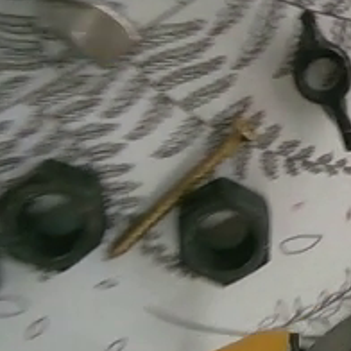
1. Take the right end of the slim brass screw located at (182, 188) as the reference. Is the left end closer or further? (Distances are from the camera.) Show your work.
Ends: left (108, 255); right (251, 126)
Axis, right to left (right, down, forward): x=-0.70, y=0.65, z=0.31
Result: further
